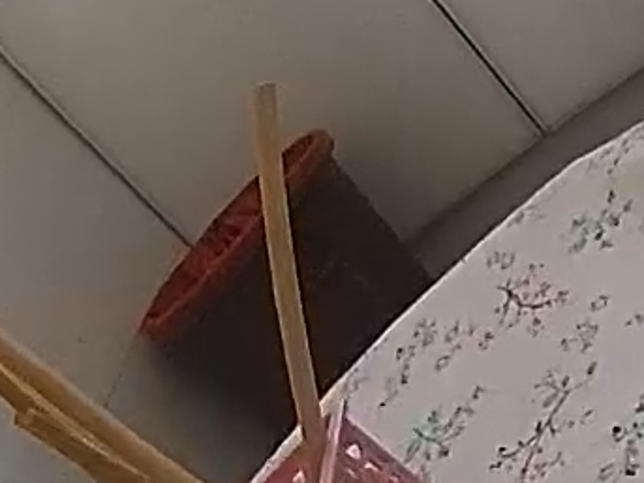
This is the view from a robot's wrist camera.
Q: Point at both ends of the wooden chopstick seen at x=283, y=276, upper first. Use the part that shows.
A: x=262, y=84 and x=320, y=468
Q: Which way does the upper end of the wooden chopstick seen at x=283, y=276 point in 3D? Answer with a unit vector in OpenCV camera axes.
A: x=-0.21, y=-0.98, z=-0.03
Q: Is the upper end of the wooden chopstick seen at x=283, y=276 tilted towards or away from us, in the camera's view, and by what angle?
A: Towards us by 3 degrees
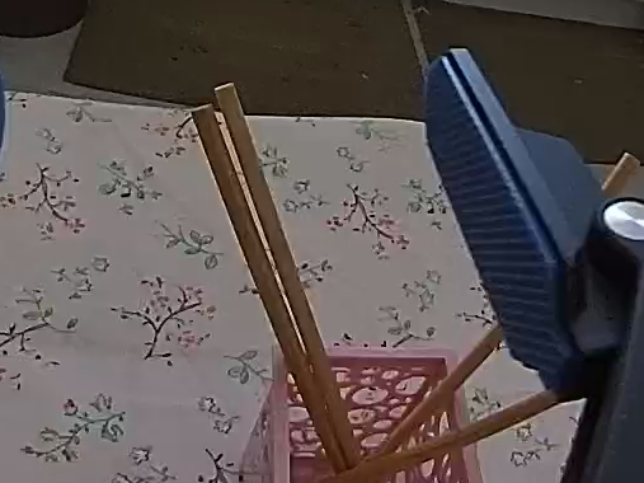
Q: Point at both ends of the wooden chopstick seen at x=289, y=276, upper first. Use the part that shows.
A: x=222, y=84 and x=357, y=464
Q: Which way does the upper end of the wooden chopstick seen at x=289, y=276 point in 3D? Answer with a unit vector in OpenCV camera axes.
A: x=-0.30, y=-0.90, z=-0.32
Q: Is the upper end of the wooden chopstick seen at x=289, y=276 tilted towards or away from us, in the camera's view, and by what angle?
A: Towards us by 22 degrees
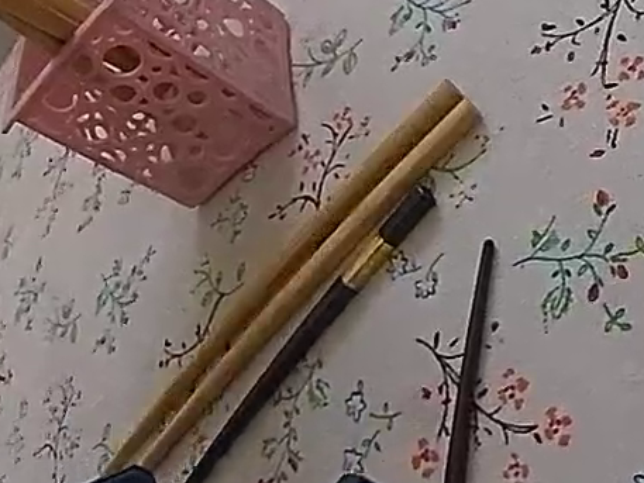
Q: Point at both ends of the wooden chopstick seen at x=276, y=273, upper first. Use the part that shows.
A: x=455, y=89 and x=115, y=468
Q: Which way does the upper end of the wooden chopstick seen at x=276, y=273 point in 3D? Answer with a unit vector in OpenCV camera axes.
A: x=0.66, y=-0.67, z=-0.35
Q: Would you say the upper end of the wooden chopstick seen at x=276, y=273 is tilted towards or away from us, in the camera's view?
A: Towards us
